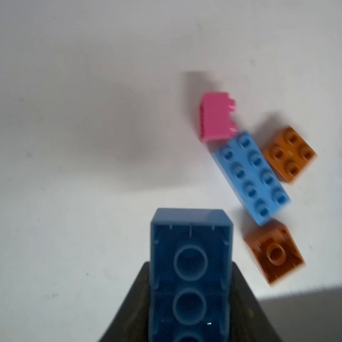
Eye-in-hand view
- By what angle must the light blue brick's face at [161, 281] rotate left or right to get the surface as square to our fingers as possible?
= turn it right by 1°
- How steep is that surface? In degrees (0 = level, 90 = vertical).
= 5°
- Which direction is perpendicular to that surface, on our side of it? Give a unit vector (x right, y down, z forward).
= [-0.10, -0.05, -0.99]
